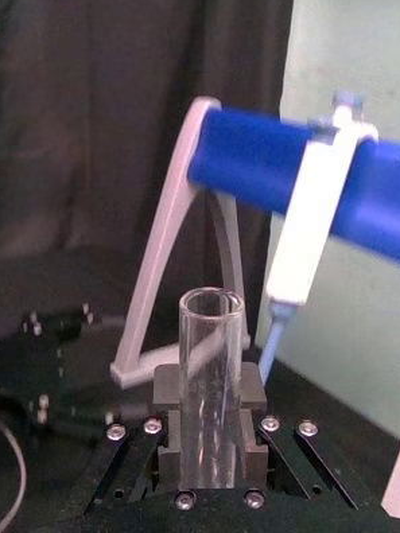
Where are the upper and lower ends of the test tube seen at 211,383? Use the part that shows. 214,288 and 208,489
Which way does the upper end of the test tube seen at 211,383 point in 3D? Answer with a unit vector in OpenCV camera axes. x=0.03, y=-0.95, z=-0.31
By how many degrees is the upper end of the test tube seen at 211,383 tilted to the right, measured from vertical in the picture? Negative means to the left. 2
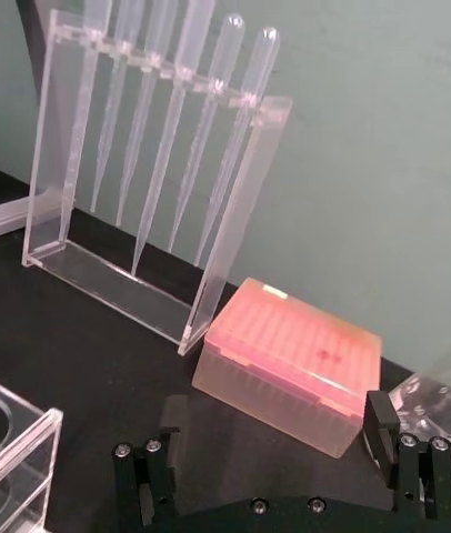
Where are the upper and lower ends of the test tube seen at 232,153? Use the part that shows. 273,28 and 195,264
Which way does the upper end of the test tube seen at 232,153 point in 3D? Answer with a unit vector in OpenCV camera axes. x=0.30, y=-0.80, z=-0.52
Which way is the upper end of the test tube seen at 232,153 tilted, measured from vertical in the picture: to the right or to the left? to the right
